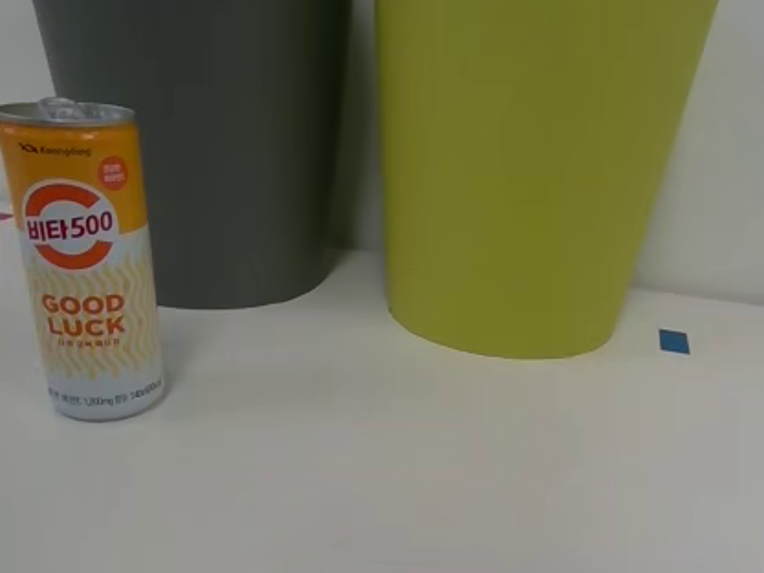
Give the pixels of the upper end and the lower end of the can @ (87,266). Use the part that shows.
(62,98) and (111,419)
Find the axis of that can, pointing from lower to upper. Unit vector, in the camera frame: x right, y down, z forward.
[0.05, -0.94, -0.34]
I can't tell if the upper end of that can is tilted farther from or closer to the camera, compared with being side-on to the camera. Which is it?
closer to the camera
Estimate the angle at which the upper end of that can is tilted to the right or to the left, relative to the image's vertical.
9° to the left
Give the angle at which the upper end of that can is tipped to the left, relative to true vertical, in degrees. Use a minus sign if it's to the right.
0
